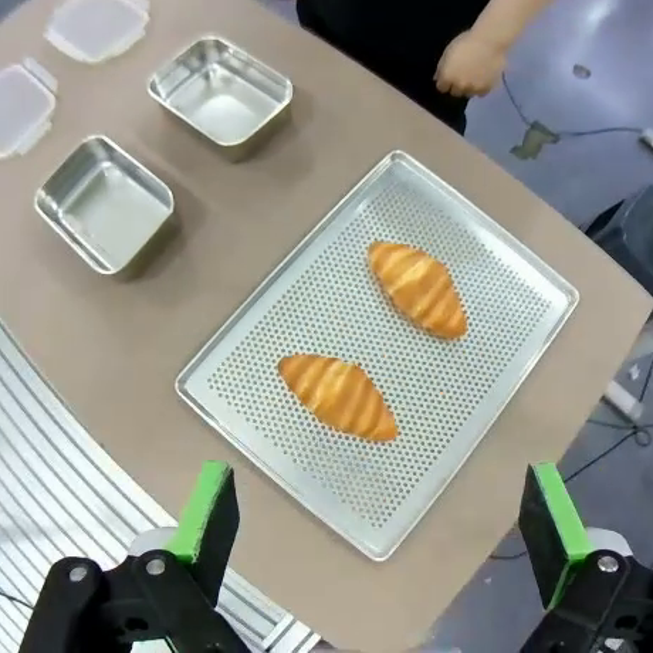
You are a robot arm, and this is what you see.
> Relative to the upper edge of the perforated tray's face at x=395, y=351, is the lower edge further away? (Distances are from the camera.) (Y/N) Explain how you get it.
Normal (right, down, forward): x=-0.01, y=-0.23, z=-0.97
Result: N
